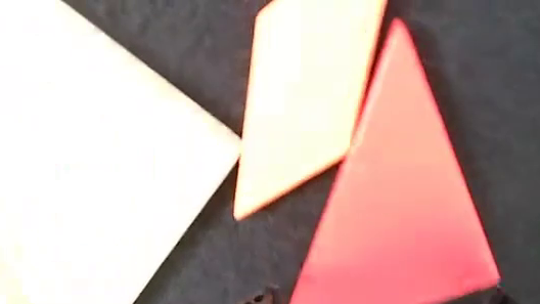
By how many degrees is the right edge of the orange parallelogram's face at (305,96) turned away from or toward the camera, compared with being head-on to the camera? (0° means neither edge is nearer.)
toward by 4 degrees
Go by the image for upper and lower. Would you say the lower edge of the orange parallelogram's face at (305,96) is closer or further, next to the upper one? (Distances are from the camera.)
further
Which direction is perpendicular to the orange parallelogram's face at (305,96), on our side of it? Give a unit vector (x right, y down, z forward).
[-0.14, 0.31, -0.94]
